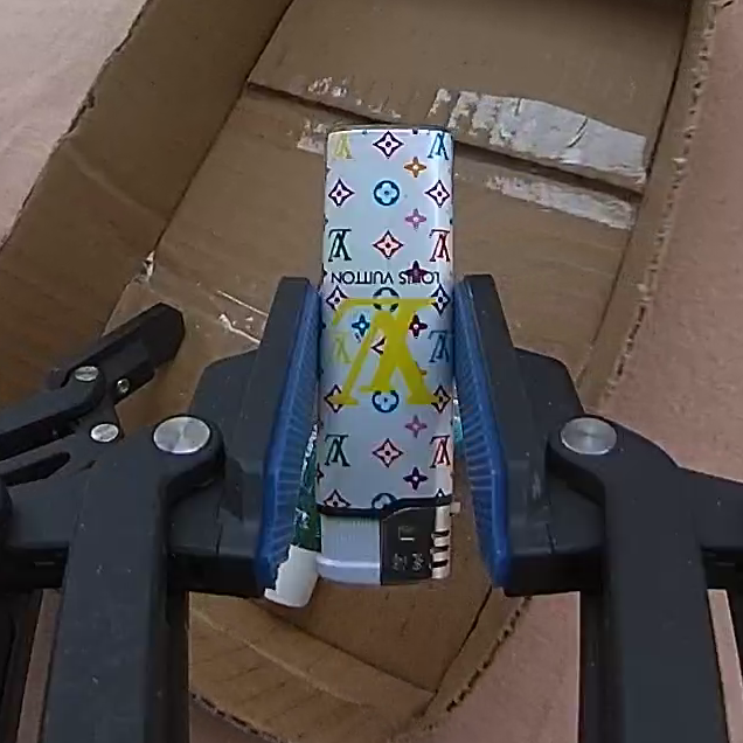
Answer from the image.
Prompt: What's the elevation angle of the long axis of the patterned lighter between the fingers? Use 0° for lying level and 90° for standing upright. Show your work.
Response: Ends: upper [392, 129]; lower [383, 584]
Axis, lower to upper (right, down, forward): x=0.02, y=-1.00, z=-0.01
Up: x=-0.27, y=-0.18, z=-0.95
Result: 11 deg

